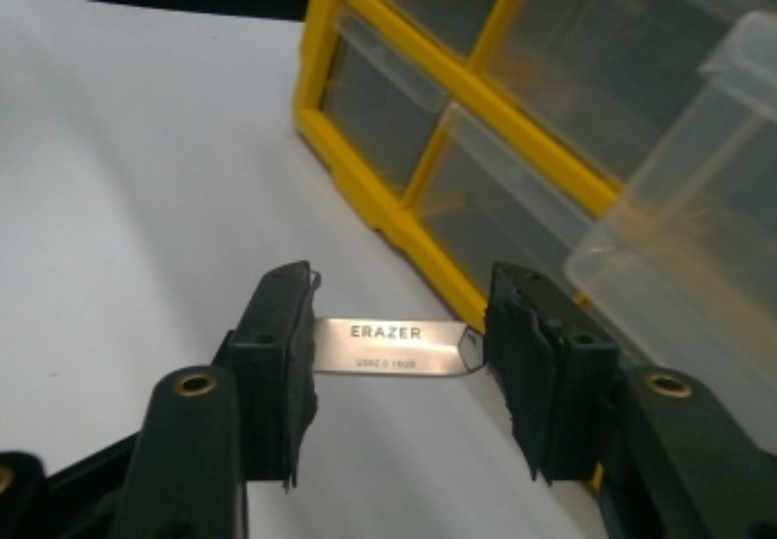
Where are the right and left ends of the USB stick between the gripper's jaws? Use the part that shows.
(481, 349) and (314, 350)
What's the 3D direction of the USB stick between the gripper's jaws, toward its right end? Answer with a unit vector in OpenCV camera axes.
x=1.00, y=-0.02, z=-0.01
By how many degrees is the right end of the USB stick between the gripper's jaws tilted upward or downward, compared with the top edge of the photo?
0 degrees
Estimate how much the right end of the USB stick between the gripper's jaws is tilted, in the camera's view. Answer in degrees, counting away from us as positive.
0
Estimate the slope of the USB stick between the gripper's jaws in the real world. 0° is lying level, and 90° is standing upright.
21 degrees
